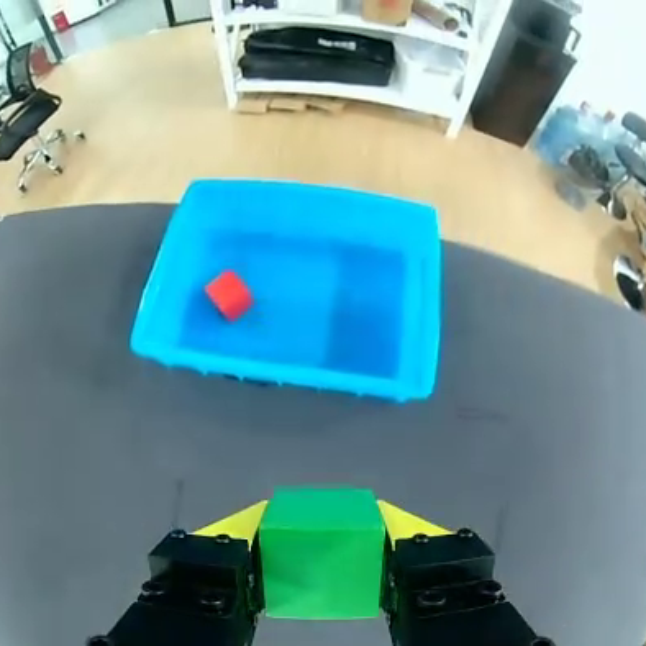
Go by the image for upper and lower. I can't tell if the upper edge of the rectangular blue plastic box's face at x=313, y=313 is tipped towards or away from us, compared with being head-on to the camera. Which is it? Away
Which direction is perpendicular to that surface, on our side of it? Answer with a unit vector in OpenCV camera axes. (0.04, -0.33, -0.94)
